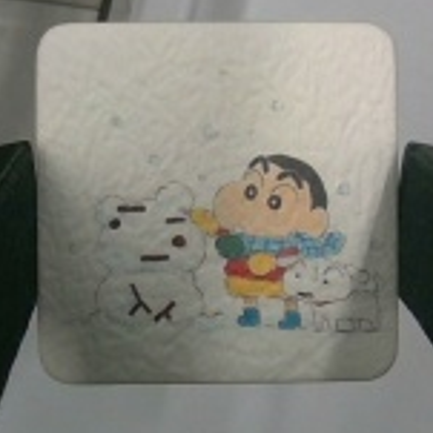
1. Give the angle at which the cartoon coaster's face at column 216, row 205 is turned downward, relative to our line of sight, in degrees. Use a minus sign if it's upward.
-2
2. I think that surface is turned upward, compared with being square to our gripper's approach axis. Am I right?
Yep
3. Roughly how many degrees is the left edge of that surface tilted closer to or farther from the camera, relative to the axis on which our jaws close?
1° farther
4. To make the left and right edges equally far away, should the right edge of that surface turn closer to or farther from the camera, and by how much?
Turn it 2° closer to the camera
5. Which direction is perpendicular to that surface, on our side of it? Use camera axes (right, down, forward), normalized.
[0.04, -0.01, -1.00]
